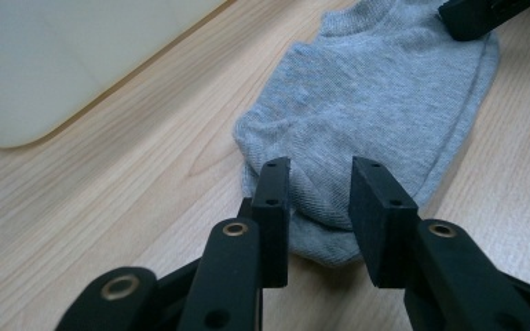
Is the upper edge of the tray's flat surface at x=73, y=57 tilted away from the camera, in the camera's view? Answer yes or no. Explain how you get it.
Normal (right, down, forward): [0.77, 0.49, -0.41]
Result: no
